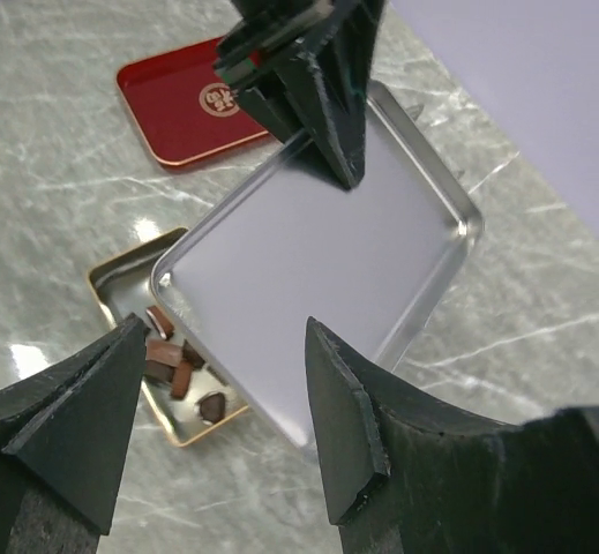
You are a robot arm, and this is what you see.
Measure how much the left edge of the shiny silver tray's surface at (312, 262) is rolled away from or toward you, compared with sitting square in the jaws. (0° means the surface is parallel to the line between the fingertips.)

26° toward

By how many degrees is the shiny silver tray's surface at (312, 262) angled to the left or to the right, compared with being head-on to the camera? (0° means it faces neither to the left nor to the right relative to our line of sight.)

35° right

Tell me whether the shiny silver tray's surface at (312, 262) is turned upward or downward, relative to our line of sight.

up

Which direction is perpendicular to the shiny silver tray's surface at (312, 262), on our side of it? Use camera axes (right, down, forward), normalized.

x=0.53, y=-0.19, z=-0.82

